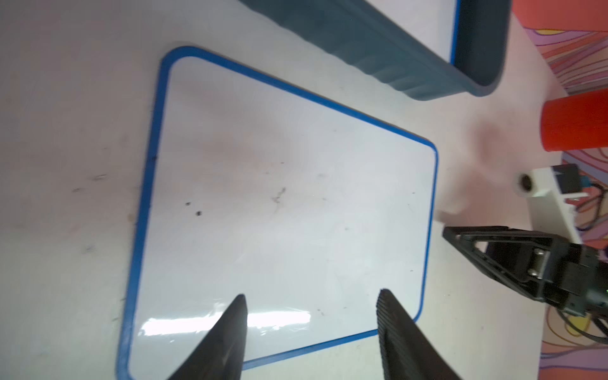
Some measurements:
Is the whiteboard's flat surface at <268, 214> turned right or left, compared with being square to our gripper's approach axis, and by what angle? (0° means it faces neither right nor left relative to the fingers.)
30 degrees right
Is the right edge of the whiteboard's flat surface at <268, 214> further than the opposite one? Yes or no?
yes
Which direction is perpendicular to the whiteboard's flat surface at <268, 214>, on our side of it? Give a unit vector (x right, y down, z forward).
x=0.47, y=0.05, z=-0.88
